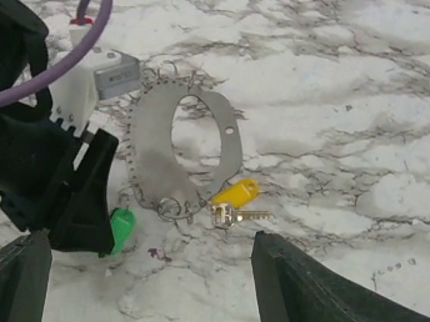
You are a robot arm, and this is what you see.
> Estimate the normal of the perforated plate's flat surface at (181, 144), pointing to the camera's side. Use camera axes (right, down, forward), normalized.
x=-0.10, y=-0.51, z=-0.85
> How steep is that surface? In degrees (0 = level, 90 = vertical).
0°.
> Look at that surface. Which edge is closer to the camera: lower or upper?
Lower.
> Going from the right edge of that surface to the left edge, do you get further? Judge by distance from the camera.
Yes.
